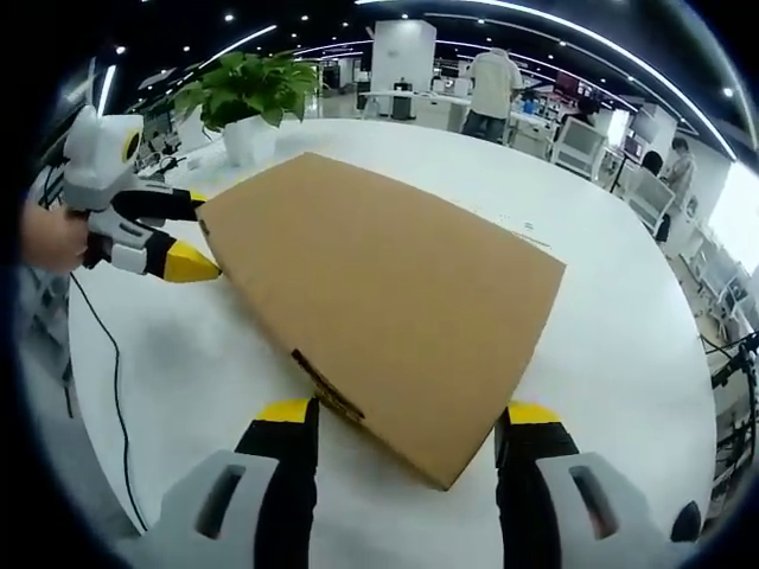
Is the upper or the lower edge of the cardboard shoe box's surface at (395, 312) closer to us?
The lower edge
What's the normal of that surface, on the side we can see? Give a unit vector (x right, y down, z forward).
(-0.04, -0.63, -0.78)
